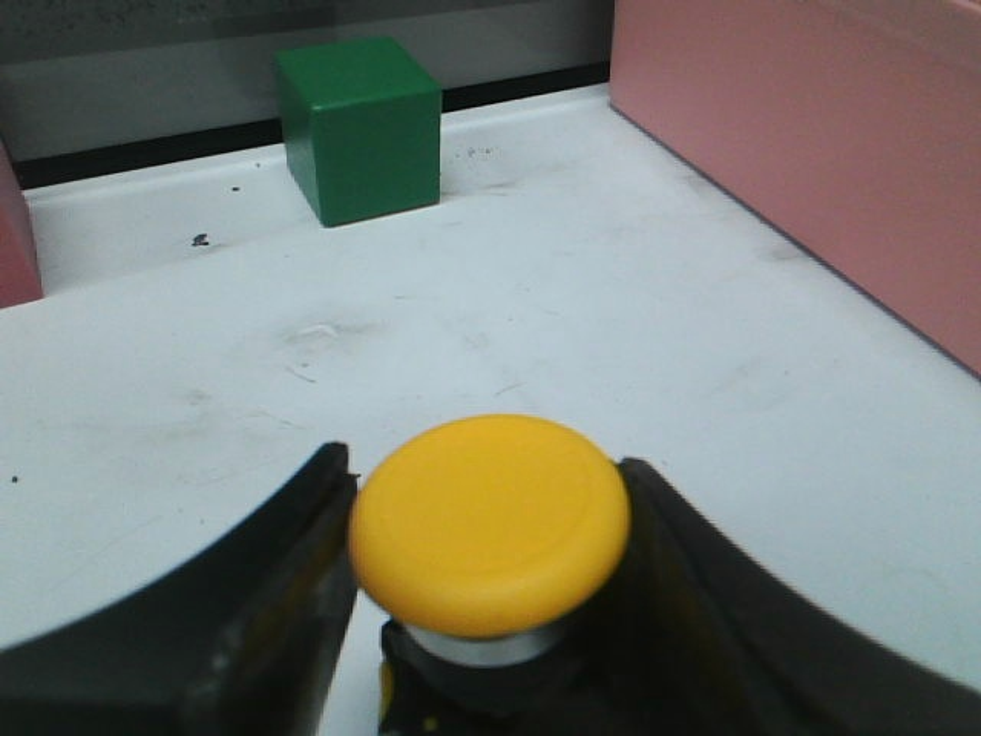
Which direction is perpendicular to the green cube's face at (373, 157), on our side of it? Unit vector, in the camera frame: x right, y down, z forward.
x=0.43, y=0.65, z=-0.62

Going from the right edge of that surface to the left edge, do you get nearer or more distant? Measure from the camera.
nearer

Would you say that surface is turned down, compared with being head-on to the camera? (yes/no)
yes

